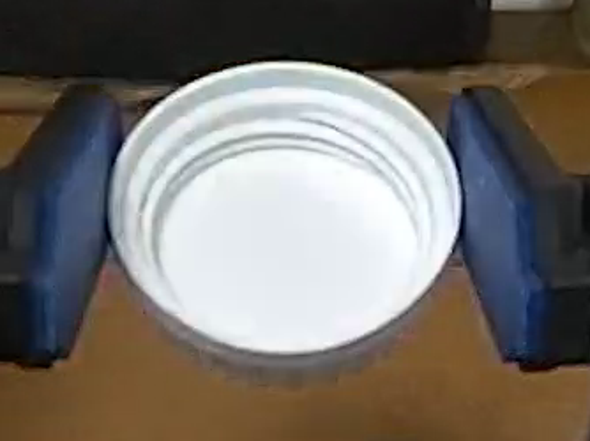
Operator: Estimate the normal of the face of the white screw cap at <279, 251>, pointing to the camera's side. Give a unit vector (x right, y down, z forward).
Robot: x=-0.02, y=-0.38, z=-0.92
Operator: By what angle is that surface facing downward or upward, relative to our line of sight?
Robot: 21 degrees up
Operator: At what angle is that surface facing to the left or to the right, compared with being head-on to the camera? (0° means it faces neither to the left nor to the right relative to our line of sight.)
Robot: 2 degrees left
